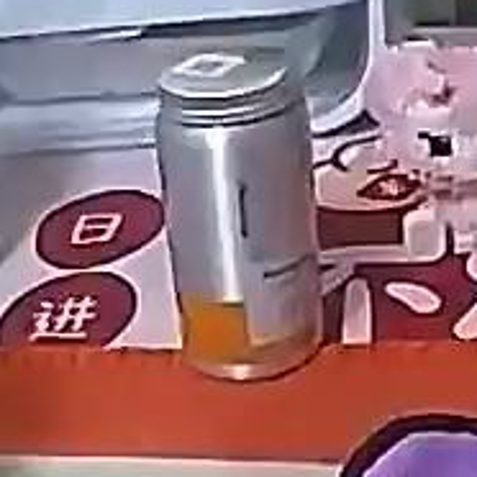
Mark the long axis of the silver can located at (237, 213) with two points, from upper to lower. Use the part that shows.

(225, 48) and (251, 379)

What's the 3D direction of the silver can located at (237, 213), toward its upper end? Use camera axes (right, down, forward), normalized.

(-0.09, -0.91, -0.41)

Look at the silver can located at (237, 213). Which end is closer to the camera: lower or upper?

Upper

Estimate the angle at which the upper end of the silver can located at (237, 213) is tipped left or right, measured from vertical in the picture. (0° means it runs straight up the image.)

Left by 5 deg

